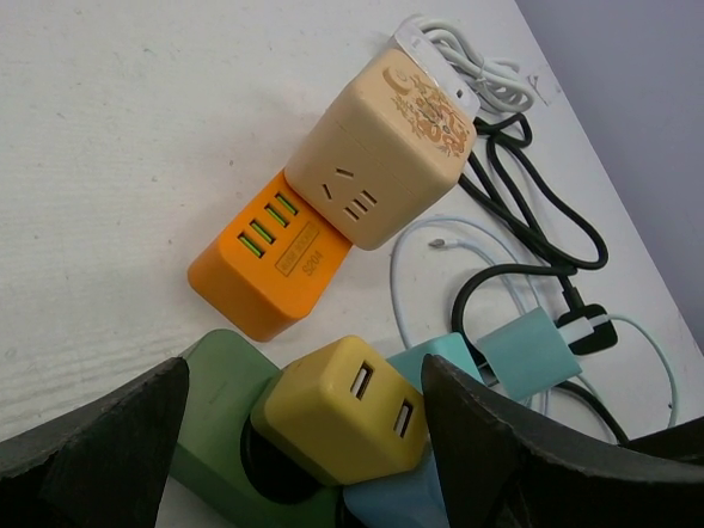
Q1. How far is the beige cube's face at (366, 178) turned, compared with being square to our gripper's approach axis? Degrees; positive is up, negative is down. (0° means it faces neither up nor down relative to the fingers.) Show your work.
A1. Normal (right, down, forward): (-0.36, 0.59, -0.72)
Fingers: (-0.04, -0.71, 0.71)
Result: 4

